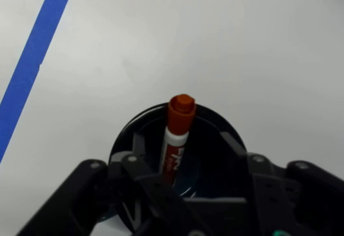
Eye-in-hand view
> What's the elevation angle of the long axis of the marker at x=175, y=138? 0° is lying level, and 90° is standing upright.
48 deg
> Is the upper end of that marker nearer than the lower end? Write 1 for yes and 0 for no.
1
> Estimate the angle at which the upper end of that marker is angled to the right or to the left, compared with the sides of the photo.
12 deg to the right
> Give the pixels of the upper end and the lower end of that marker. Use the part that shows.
x=184, y=94 and x=165, y=183
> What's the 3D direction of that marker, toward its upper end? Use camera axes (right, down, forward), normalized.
x=0.13, y=-0.72, z=-0.68
